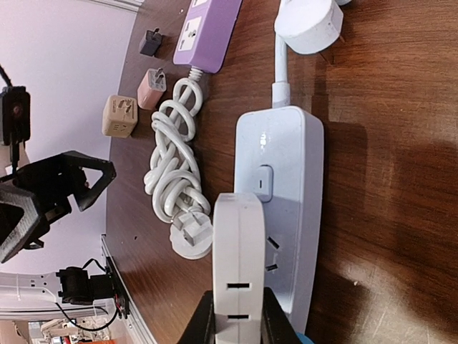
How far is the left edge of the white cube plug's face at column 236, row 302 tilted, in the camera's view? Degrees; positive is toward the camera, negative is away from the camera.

2

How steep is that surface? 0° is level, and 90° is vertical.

51°.

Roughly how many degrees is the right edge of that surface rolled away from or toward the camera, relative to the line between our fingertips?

1° away from the camera.

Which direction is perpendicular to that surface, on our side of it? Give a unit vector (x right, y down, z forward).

[0.00, -0.01, -1.00]

